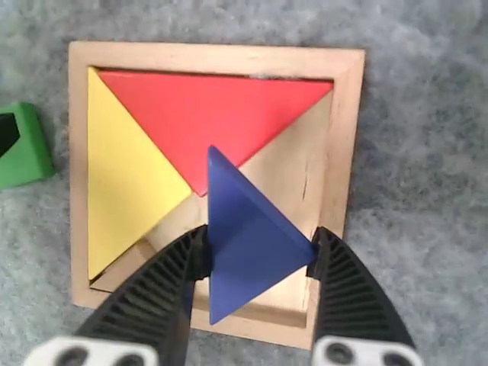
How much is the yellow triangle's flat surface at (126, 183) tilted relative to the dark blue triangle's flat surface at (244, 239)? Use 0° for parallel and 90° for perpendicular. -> 17 deg
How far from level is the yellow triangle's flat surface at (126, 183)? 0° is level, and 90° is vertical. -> 2 deg
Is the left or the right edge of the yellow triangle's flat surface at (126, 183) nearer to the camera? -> Right
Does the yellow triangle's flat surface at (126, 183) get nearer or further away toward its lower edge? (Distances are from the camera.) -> Further away
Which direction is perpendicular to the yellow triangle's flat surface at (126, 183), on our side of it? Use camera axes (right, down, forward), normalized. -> (-0.26, 0.17, -0.95)
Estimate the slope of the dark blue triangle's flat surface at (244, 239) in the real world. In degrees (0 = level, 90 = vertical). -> 16 deg
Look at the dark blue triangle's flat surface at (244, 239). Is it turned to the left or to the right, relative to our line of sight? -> Left
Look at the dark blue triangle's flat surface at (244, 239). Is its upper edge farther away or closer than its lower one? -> Closer
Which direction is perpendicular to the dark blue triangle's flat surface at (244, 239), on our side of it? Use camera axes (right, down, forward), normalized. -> (-0.20, 0.45, -0.87)
